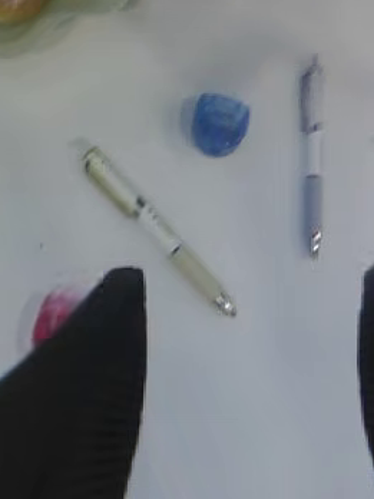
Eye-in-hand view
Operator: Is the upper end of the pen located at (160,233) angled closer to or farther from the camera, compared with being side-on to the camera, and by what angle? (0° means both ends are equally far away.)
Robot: 4 degrees farther
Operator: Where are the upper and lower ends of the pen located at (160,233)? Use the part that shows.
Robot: (85,153) and (235,314)
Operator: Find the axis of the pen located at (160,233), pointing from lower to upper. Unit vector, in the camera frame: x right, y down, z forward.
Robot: [-0.69, -0.73, 0.02]
